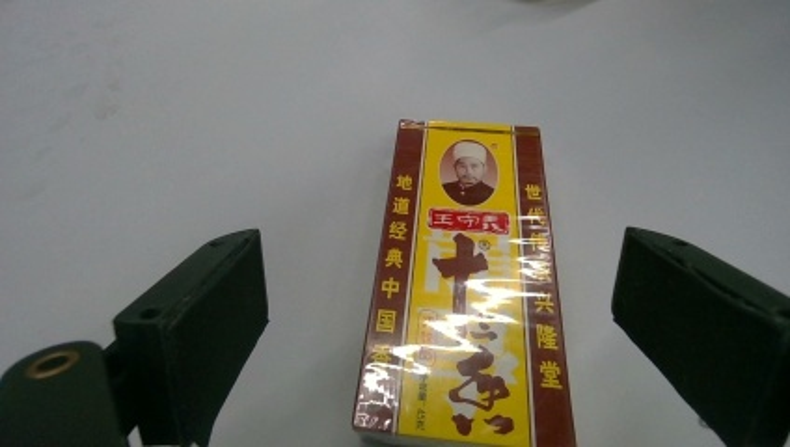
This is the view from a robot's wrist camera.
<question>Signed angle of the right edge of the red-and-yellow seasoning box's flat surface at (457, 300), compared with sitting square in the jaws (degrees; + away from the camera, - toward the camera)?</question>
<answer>-1</answer>
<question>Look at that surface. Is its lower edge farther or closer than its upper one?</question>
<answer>Closer</answer>
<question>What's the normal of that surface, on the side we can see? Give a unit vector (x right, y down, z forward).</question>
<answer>x=-0.02, y=-0.56, z=-0.83</answer>
